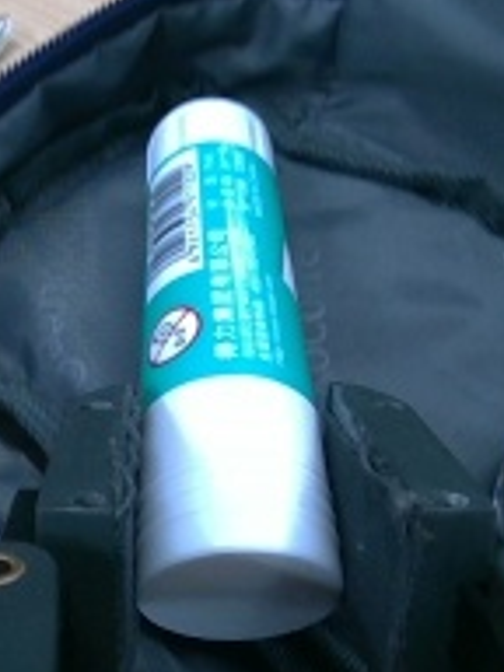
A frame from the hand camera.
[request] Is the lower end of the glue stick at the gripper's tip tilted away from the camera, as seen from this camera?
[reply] No.
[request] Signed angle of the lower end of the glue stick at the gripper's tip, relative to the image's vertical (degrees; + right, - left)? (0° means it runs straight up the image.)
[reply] 5
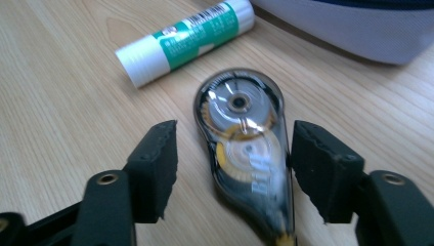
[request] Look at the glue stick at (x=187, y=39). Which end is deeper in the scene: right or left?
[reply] The right end.
